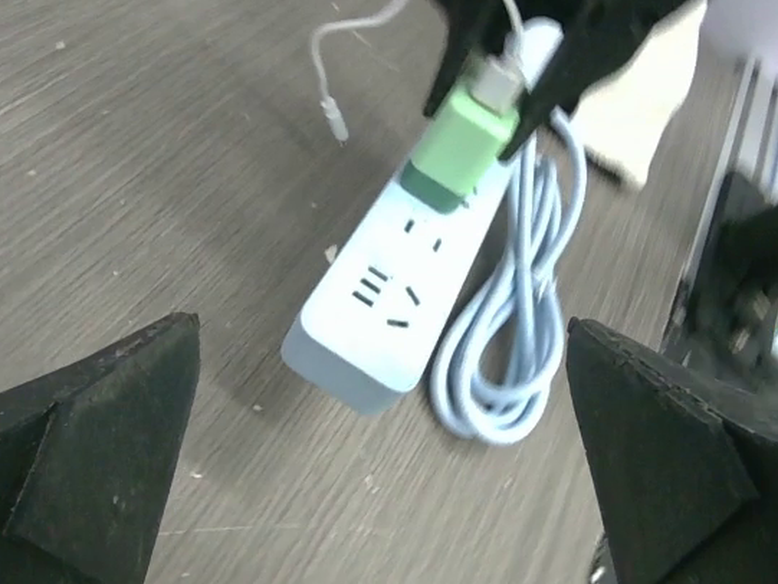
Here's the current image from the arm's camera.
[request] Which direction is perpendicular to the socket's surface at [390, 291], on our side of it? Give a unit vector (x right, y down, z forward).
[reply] x=0.40, y=-0.50, z=-0.77
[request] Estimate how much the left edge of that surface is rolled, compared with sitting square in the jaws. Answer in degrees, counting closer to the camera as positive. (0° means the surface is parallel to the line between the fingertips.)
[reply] 24
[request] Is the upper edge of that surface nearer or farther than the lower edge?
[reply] Farther.
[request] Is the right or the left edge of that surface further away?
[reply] Right.
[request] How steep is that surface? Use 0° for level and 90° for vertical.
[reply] 8°.
